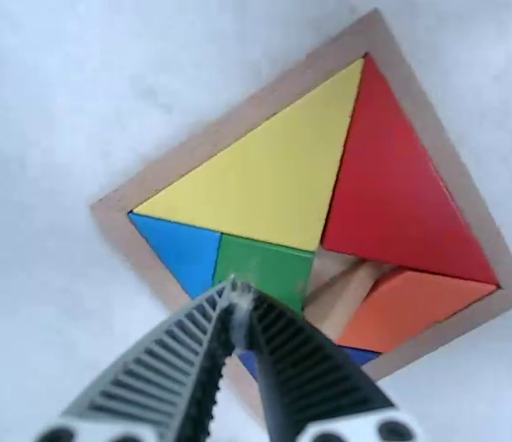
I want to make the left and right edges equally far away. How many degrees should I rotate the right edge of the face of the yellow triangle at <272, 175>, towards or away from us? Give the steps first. Normal (right, down, forward): x=-0.03, y=0.22, z=-0.97
Result: 0°
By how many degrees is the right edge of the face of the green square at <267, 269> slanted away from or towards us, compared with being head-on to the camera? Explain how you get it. Normal (right, down, forward): x=-0.03, y=0.24, z=-0.97
Result: 0°
